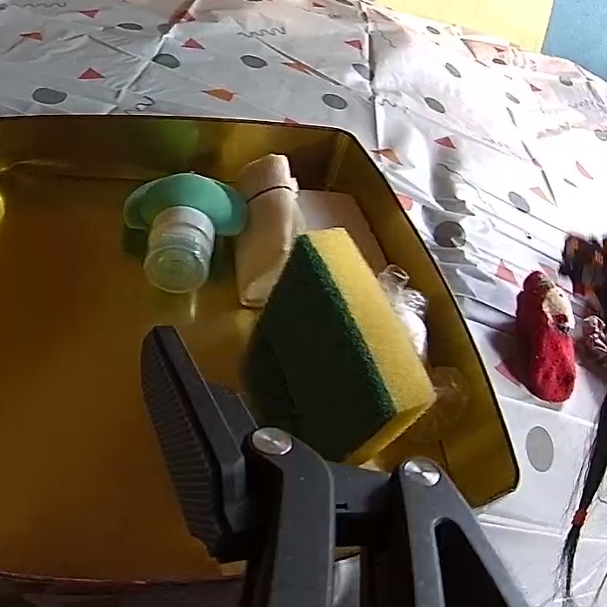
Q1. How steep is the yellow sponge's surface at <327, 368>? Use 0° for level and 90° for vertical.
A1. 86 degrees

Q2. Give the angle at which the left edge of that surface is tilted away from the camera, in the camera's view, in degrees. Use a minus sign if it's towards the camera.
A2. 53

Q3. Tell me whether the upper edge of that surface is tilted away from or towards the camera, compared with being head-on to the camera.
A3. towards

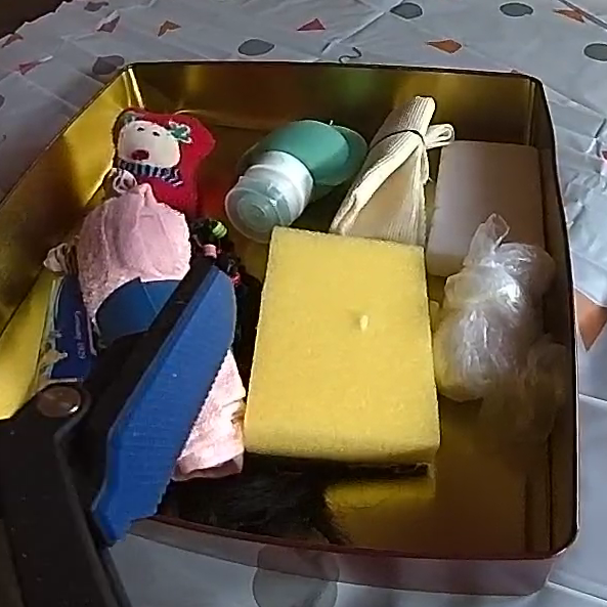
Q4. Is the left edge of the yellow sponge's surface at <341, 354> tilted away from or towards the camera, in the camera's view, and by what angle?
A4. 8 degrees towards

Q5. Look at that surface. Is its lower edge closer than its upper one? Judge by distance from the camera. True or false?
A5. true

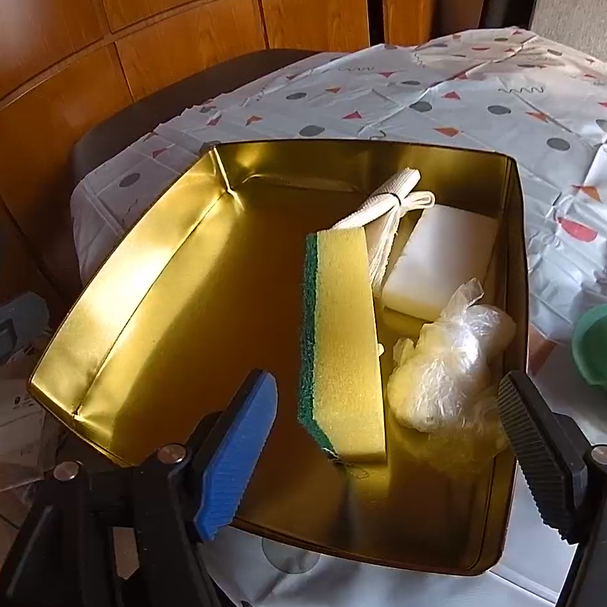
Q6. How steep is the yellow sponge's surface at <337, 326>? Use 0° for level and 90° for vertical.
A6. 2 degrees

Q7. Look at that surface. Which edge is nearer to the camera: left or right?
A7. right

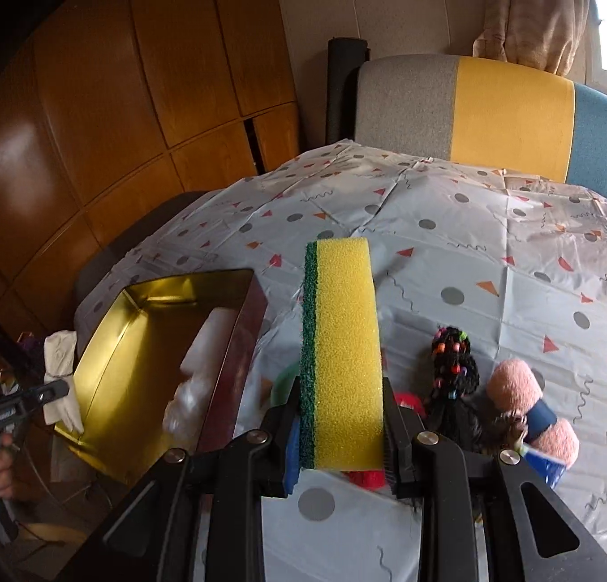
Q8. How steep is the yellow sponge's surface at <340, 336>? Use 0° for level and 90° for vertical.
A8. 13 degrees

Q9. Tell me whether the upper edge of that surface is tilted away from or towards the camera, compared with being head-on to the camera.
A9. away

